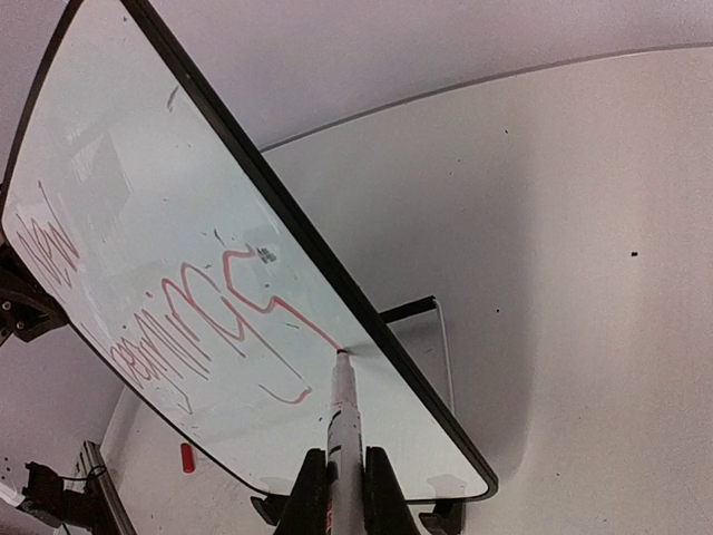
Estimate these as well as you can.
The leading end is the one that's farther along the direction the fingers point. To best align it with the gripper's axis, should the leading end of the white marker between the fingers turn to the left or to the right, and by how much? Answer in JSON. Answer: {"turn": "right", "degrees": 1}
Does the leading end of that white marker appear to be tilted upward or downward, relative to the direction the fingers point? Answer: Down
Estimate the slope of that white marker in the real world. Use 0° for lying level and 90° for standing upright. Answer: 28°
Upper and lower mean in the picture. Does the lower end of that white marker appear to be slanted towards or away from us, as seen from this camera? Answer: Towards
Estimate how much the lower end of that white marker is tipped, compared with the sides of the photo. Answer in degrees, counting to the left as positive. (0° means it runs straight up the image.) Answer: -1
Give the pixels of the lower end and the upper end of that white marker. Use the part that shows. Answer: <346, 534> and <343, 350>
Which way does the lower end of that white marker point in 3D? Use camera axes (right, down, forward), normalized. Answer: [0.04, 0.24, -0.97]
